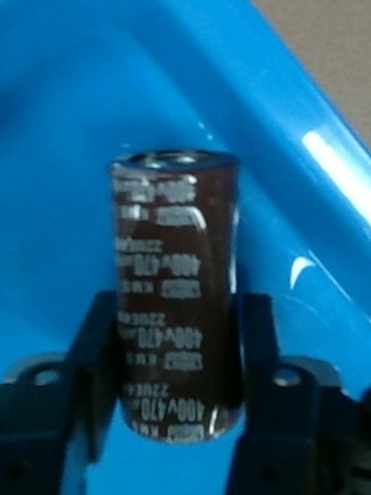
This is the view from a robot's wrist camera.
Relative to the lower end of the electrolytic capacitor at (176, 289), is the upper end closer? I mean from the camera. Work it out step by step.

Ends: upper (170, 151); lower (182, 443)
Axis, lower to upper (right, down, forward): [-0.04, -0.96, -0.27]
Result: yes

